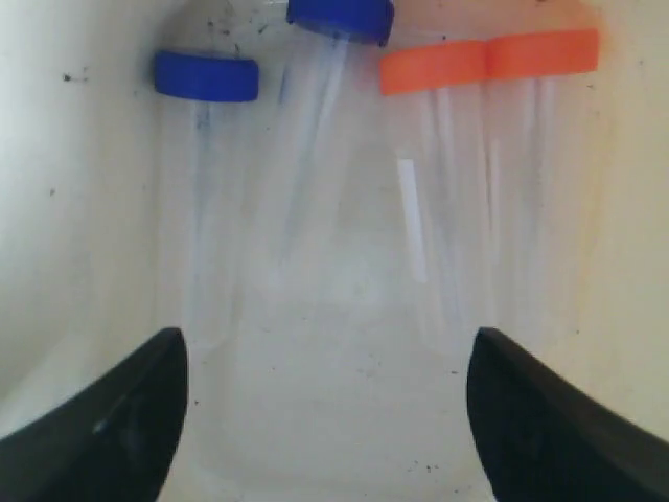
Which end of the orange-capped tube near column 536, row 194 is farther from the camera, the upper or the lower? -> lower
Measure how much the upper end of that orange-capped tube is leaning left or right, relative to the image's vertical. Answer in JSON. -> {"direction": "none", "degrees": 0}
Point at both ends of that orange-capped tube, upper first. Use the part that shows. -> column 537, row 33 and column 537, row 349
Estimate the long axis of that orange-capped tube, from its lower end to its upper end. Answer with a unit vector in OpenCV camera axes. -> [-0.09, -0.96, -0.27]
